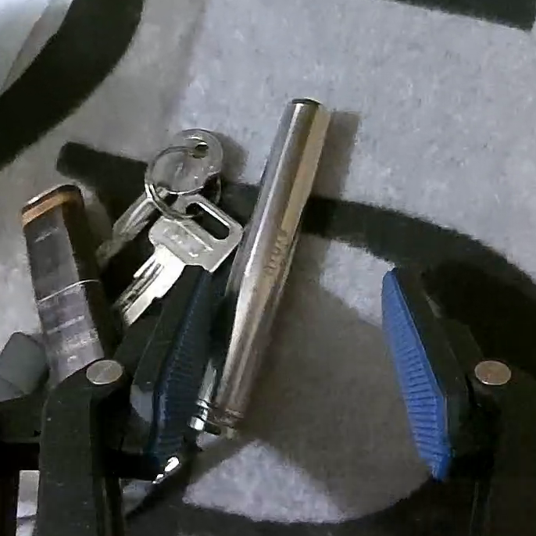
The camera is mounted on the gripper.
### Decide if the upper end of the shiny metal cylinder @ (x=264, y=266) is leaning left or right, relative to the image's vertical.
right

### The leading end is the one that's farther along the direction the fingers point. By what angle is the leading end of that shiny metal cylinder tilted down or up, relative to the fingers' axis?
48 degrees up

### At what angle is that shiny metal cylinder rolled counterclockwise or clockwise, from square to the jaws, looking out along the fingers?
15 degrees clockwise

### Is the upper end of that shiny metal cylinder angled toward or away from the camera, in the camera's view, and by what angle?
16 degrees away

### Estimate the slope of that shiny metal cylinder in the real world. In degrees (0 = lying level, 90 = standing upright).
4 degrees

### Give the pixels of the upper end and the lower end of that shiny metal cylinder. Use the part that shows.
(x=304, y=97) and (x=225, y=434)

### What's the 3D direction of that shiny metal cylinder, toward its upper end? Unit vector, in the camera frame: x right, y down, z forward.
x=0.22, y=-0.95, z=0.24

